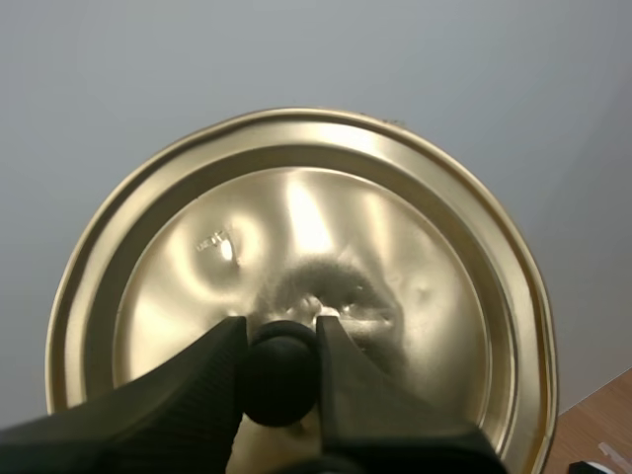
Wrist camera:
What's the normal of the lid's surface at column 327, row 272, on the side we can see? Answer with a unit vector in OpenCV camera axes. [-0.10, -0.05, -0.99]
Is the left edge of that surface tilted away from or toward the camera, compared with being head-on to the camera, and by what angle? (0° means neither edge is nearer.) Away by 4 deg.
